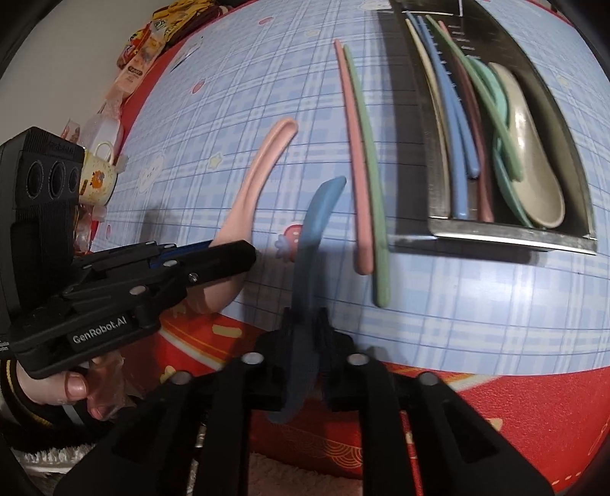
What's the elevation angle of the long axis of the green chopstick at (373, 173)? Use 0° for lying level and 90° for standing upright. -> 0°
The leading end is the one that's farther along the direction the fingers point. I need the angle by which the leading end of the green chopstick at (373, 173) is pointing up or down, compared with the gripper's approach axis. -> up by 66°
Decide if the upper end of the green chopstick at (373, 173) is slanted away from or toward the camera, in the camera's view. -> away
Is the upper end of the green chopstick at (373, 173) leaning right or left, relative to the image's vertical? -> left
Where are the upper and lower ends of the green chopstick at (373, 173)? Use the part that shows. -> (345, 44) and (383, 307)
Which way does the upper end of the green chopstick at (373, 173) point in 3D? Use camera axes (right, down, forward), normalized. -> [-0.01, -0.98, 0.18]
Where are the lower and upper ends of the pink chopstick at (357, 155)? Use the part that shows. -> (366, 274) and (336, 39)
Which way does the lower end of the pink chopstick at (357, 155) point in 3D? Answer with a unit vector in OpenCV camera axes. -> [0.00, 0.98, -0.18]
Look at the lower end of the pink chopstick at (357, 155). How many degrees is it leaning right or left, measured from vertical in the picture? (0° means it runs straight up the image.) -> right by 7°
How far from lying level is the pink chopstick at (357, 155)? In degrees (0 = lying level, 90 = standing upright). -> 0°
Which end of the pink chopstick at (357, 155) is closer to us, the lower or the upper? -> lower
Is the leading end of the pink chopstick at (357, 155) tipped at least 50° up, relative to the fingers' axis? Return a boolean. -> true
